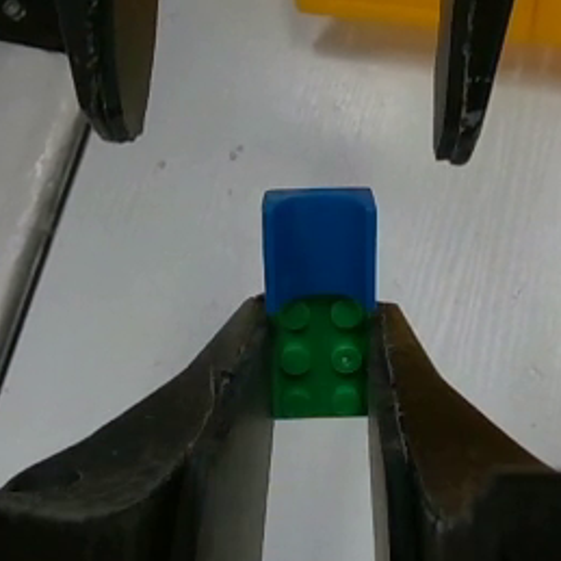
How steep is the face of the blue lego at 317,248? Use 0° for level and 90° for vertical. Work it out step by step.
Normal (right, down, forward): [0.03, 0.39, -0.92]
Up: [-0.24, -0.21, -0.95]
Result: 38°
